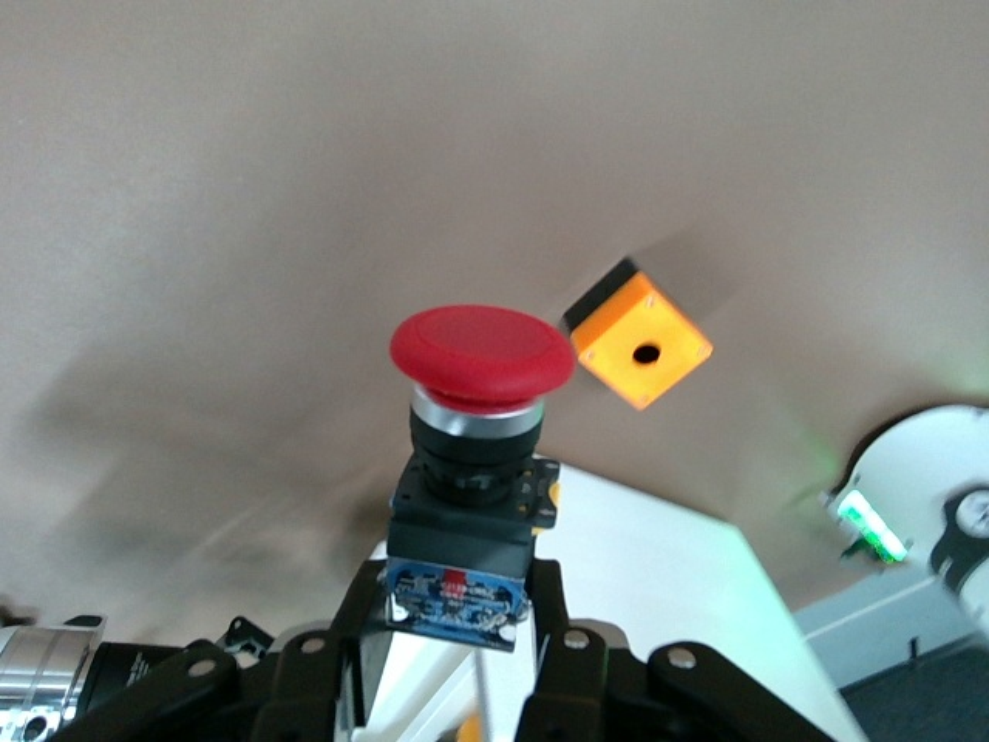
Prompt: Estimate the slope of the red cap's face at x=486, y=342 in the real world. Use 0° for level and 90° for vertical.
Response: 86°.

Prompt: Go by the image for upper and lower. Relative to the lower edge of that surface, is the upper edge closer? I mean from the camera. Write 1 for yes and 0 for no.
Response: 0

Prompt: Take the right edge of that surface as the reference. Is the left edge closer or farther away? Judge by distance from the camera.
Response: Closer.

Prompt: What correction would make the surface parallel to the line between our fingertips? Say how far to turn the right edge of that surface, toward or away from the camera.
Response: Turn it toward the camera by 5°.

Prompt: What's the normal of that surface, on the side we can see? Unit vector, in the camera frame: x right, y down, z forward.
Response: x=0.08, y=-0.86, z=-0.51

